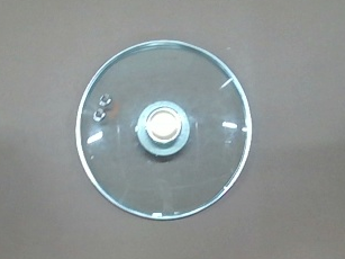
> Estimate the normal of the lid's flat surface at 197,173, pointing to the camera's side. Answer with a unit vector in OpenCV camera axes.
[0.06, -0.16, -0.99]
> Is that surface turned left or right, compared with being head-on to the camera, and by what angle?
right by 7°
